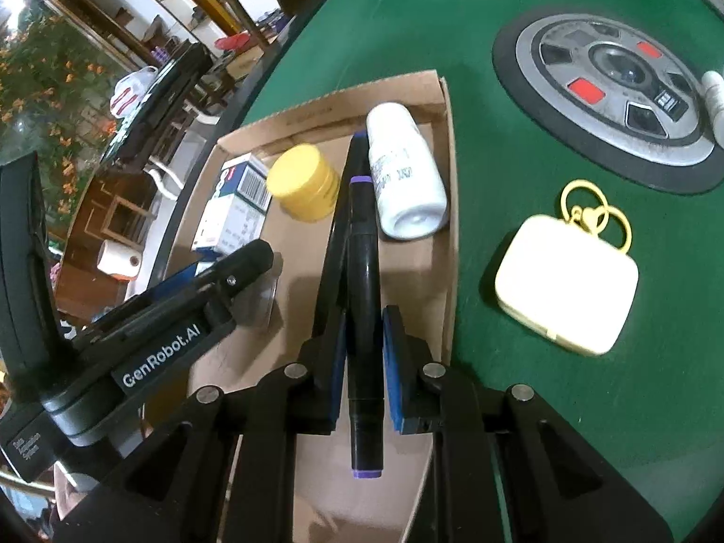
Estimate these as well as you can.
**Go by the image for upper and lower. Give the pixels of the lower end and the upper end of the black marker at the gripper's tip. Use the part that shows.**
<368, 478> and <361, 175>

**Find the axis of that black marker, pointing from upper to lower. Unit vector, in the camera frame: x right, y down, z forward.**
[0.02, 0.94, -0.33]

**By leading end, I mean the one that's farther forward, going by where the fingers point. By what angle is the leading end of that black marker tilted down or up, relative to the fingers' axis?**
50° up

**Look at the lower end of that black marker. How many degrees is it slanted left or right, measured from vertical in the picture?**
1° right

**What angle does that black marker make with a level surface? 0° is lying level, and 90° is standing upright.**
0°

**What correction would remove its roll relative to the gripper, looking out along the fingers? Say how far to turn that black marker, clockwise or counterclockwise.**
turn it 2° clockwise

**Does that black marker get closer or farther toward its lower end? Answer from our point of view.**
closer

